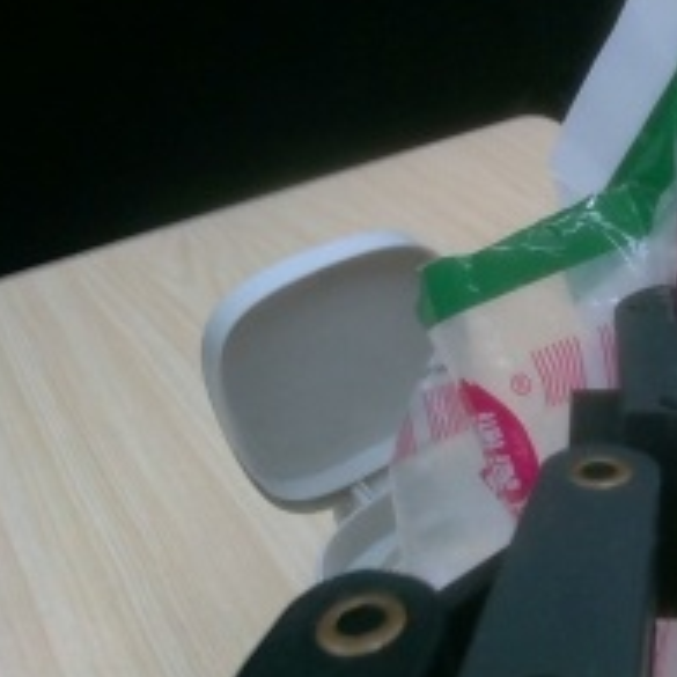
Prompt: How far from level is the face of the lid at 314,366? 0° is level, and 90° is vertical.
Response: 89 degrees

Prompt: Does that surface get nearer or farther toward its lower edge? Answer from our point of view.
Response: Farther

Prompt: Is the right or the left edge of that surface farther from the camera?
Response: The right edge

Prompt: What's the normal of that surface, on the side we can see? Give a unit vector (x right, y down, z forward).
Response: [0.47, 0.49, -0.73]

